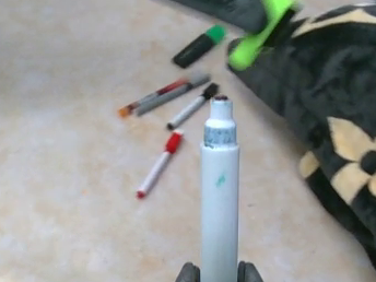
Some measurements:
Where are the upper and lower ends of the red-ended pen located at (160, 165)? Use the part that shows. (180, 131) and (139, 198)
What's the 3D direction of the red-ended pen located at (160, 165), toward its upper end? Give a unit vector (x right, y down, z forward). (0.42, -0.69, 0.58)
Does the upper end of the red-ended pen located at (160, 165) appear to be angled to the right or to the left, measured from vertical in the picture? Right
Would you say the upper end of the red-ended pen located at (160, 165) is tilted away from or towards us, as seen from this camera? Away
